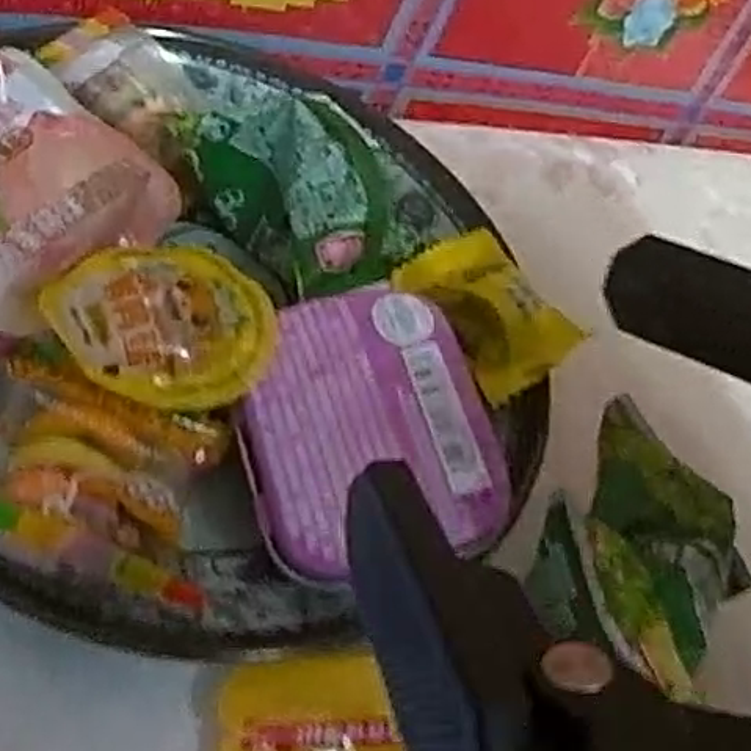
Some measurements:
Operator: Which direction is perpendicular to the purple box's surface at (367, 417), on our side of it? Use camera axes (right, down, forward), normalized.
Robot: x=0.14, y=-0.44, z=-0.89
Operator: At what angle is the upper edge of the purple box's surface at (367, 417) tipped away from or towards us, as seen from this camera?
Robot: Away by 24 degrees.
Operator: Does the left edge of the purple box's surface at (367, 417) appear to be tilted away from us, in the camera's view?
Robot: No.
